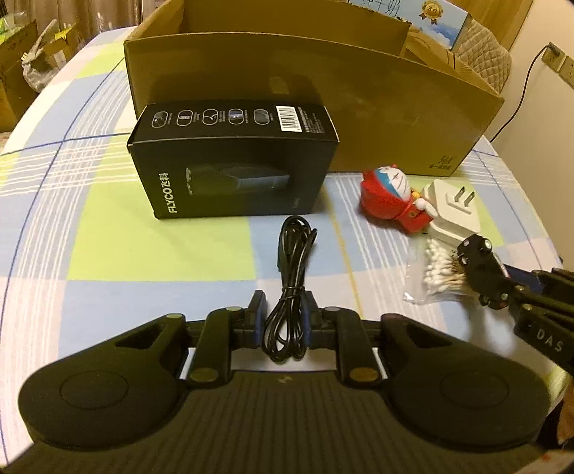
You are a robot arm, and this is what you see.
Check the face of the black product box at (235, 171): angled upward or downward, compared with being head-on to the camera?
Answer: Down
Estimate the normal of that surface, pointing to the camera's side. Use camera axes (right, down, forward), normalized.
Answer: [0.16, 0.84, -0.52]
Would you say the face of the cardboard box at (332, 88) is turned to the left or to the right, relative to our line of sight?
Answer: Right
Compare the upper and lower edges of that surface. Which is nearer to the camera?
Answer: Upper
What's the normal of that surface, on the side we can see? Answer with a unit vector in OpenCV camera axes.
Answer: [0.17, 0.87, -0.46]
